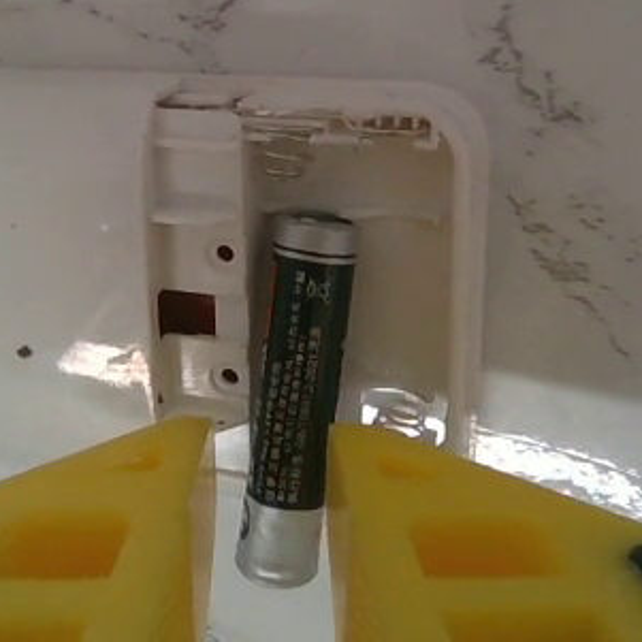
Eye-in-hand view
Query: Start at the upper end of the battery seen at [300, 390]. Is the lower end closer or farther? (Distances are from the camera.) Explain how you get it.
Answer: Ends: lower [273, 587]; upper [324, 214]
Axis, upper to lower (right, down, forward): [-0.14, 0.92, 0.37]
Result: farther
